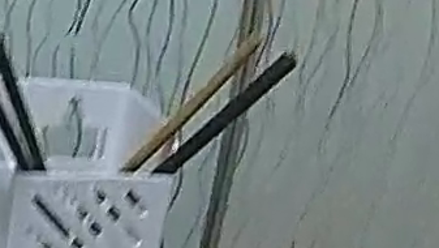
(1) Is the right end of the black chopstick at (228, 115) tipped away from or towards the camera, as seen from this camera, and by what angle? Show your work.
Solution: Ends: right (294, 56); left (160, 175)
Axis, left to right (right, down, forward): [0.69, -0.59, -0.42]
Result: Towards by 24°
